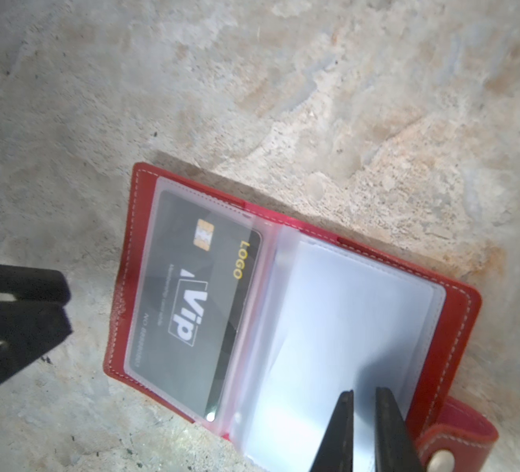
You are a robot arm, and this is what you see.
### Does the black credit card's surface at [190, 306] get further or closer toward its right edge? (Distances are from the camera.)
Closer.

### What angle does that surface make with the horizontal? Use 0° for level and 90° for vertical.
0 deg.

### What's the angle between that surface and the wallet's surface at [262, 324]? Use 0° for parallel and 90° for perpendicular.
1 deg.

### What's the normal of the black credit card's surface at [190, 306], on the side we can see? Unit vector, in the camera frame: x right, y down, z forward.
(-0.58, 0.01, -0.82)

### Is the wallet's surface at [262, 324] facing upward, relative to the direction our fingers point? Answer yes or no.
Yes.

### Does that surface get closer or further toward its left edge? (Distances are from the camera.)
Further.

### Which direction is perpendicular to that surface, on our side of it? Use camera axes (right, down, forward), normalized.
(-0.57, 0.01, -0.82)

